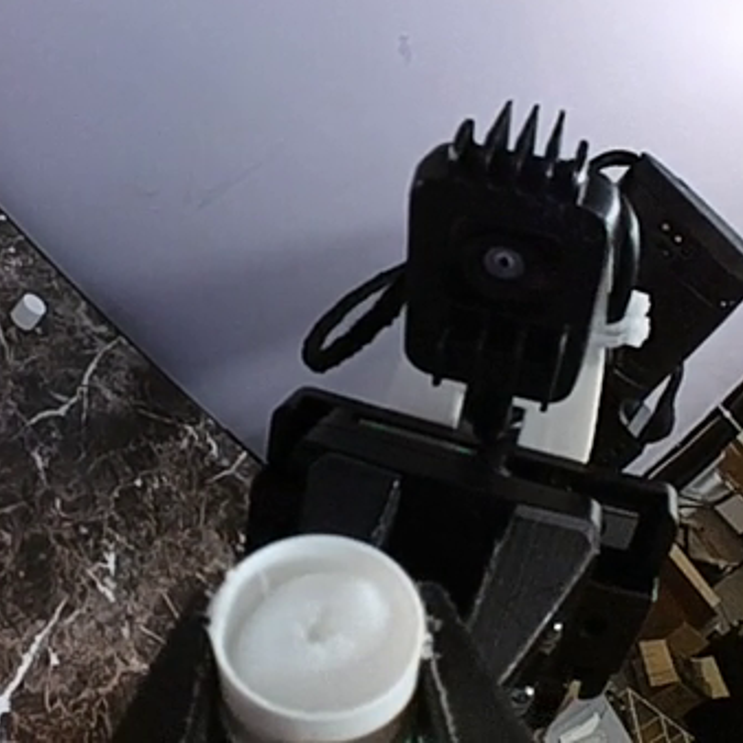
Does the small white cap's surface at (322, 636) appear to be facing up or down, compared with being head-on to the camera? up
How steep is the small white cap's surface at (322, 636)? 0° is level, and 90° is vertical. 52 degrees
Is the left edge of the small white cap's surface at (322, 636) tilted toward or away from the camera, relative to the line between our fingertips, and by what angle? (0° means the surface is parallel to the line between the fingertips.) away from the camera by 2 degrees
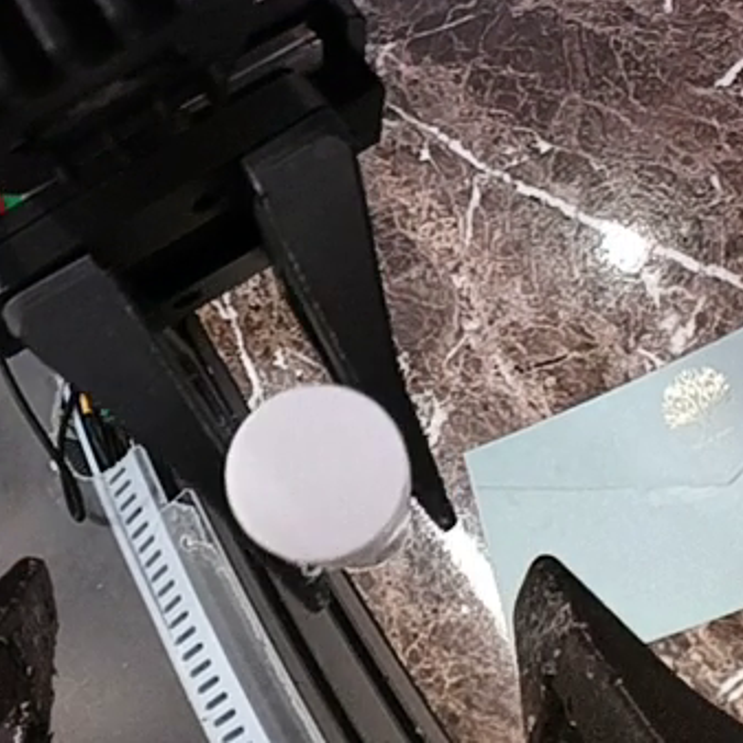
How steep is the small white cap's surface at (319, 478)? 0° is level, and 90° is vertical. 22 degrees
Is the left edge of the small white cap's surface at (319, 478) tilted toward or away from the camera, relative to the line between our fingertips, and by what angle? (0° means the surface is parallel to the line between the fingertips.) away from the camera by 14 degrees
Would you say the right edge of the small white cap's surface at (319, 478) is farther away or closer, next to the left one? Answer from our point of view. closer
